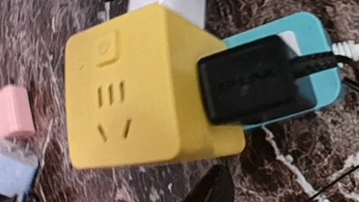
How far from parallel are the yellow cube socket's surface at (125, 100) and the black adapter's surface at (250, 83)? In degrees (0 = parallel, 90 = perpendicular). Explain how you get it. Normal (right, down, forward): (-0.55, -0.09, -0.83)
Other normal: (-0.51, -0.07, -0.86)
Result: 3°
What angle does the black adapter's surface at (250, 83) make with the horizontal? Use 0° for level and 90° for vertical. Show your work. Normal (right, down, forward): (-0.51, -0.07, -0.86)
Up: (-0.53, -0.02, -0.85)
Result: 3°
